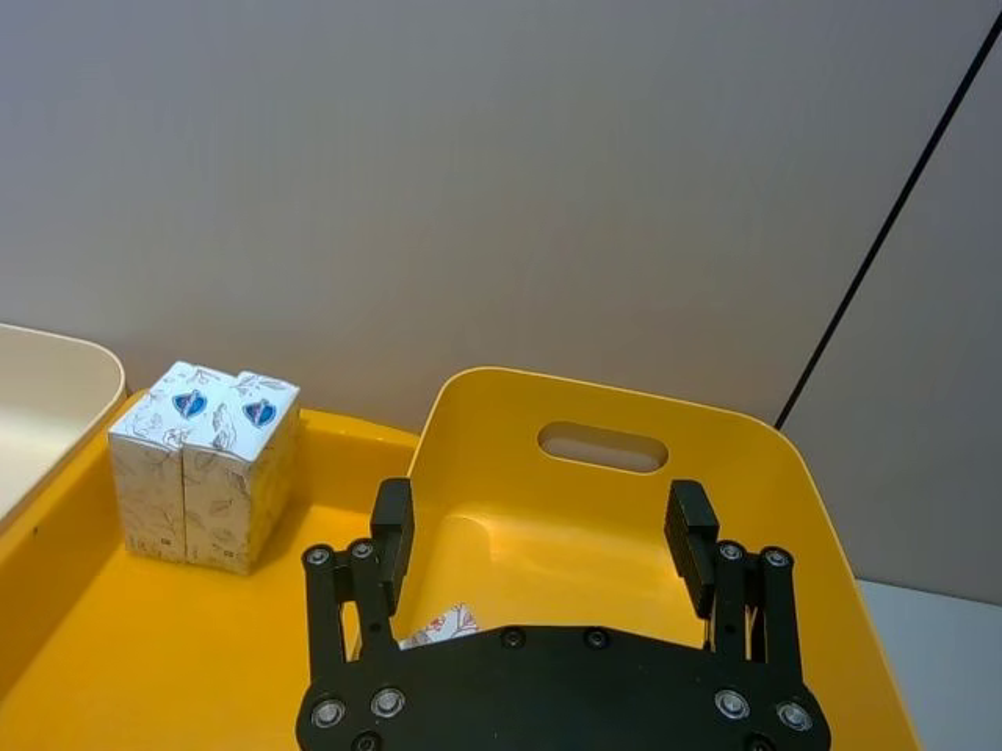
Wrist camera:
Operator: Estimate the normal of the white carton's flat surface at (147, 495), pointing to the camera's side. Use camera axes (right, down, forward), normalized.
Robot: x=-0.10, y=0.60, z=-0.80
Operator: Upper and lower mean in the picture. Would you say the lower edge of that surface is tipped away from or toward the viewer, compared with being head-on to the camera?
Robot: Away
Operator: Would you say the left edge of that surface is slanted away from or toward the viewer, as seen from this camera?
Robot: Away
